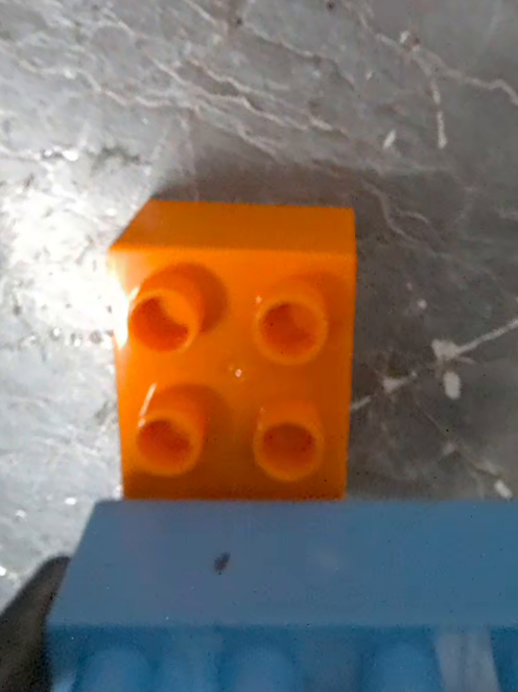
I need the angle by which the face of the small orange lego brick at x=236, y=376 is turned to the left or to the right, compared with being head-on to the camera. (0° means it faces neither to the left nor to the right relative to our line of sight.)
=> 6° to the left
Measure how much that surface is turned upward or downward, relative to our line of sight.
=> 22° downward
